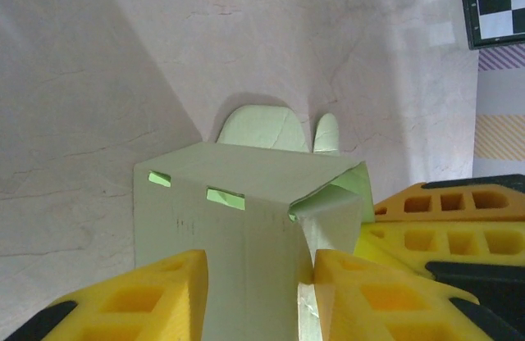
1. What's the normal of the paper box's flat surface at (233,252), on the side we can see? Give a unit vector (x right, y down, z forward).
x=-0.69, y=0.13, z=-0.72
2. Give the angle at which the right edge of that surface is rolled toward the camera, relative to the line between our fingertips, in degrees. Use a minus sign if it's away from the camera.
44
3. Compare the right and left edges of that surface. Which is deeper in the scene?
left
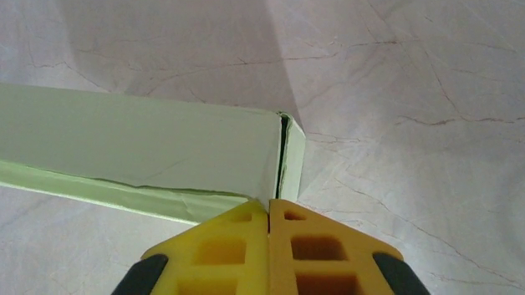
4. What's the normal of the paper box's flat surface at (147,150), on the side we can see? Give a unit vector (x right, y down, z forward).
x=-0.13, y=-0.61, z=-0.78
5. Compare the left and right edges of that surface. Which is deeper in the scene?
left
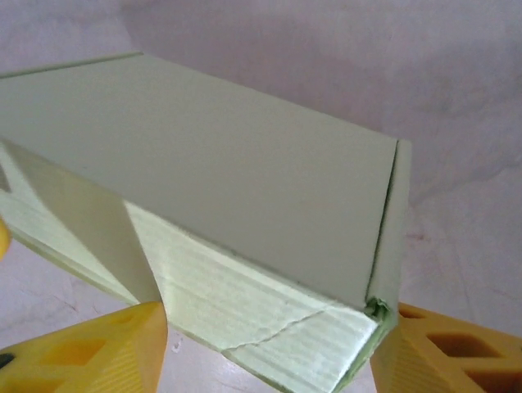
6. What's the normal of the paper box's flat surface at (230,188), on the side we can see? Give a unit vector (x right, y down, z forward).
x=0.20, y=-0.81, z=-0.55
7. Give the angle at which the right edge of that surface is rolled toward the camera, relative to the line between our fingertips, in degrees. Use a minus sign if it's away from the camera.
-12
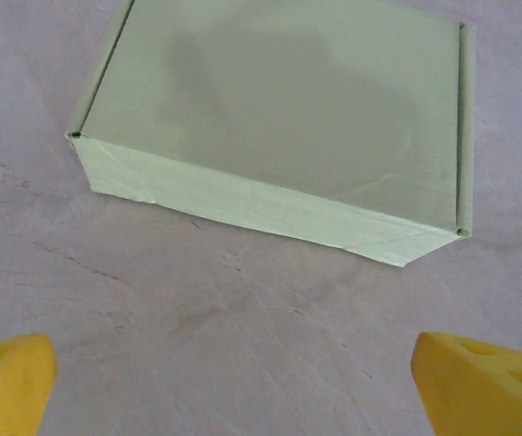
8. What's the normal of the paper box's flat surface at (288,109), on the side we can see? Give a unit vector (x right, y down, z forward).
x=0.20, y=-0.28, z=-0.94
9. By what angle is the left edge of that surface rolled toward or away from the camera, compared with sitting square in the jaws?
toward by 7°
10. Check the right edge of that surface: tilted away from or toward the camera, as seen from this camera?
away
